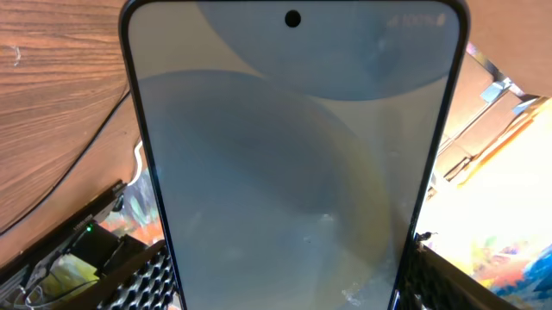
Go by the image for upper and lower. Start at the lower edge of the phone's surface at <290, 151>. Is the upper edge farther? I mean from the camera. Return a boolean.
false
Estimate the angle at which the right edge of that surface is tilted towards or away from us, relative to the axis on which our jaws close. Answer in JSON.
{"direction": "towards", "degrees": 2}
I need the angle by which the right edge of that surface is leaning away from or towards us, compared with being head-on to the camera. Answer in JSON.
{"direction": "none", "degrees": 0}
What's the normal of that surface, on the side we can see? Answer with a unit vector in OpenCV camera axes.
(-0.05, 0.40, -0.92)
